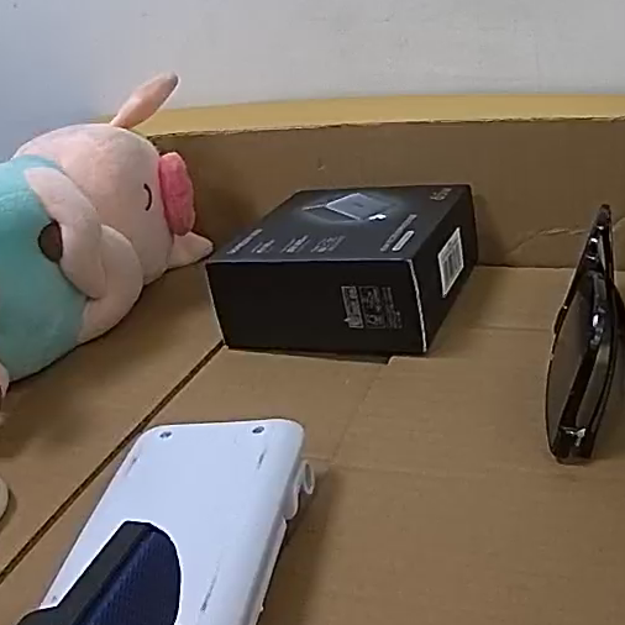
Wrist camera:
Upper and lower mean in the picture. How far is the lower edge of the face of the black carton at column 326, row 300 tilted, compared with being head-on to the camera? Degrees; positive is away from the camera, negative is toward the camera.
26

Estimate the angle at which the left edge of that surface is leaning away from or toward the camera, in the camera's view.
Away by 25 degrees.

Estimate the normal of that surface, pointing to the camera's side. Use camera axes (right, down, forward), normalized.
[-0.40, 0.41, -0.82]

